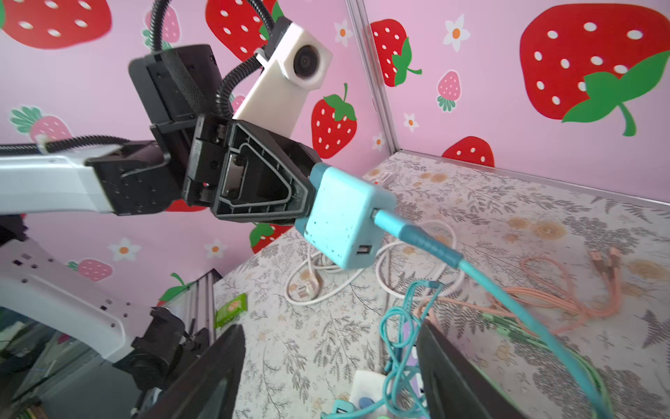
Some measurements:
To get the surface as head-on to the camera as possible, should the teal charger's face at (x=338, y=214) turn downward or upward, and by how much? Turn it downward by 4 degrees
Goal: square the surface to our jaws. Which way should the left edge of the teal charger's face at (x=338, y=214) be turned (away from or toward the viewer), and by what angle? Turn it toward the viewer by 43 degrees
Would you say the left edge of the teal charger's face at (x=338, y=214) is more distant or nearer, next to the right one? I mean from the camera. More distant
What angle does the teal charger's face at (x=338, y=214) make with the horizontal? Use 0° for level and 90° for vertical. 46 degrees
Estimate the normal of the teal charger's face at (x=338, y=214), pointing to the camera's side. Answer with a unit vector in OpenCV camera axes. (-0.66, -0.07, -0.75)
